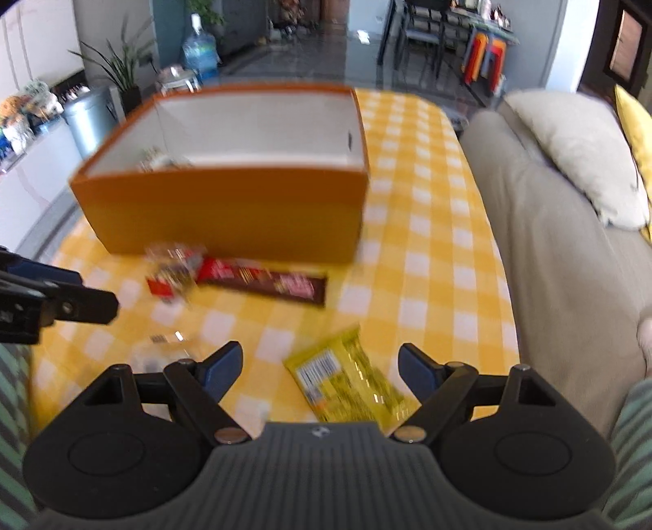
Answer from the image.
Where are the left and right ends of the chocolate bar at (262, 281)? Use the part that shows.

(198, 269) and (326, 293)

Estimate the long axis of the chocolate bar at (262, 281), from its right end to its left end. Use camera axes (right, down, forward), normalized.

x=-0.98, y=-0.17, z=0.08

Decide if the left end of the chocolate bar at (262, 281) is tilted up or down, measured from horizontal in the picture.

up

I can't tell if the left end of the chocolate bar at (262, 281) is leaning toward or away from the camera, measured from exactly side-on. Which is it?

away

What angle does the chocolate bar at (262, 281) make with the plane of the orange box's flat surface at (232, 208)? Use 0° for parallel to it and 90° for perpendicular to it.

9°

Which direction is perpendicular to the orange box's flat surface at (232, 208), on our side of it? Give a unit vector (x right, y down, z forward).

x=-0.03, y=0.76, z=-0.65

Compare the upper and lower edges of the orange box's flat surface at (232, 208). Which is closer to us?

upper

